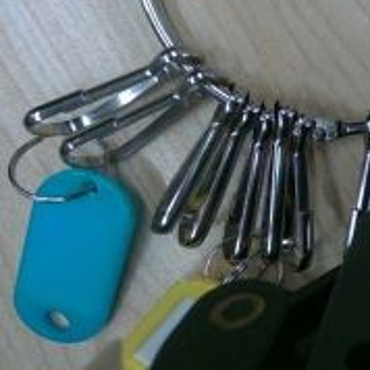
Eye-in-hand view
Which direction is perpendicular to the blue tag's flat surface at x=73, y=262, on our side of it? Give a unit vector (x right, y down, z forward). [-0.42, 0.29, -0.86]
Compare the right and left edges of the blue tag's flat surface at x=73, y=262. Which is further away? the left edge
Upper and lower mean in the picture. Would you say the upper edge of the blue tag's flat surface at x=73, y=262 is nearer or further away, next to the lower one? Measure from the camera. nearer
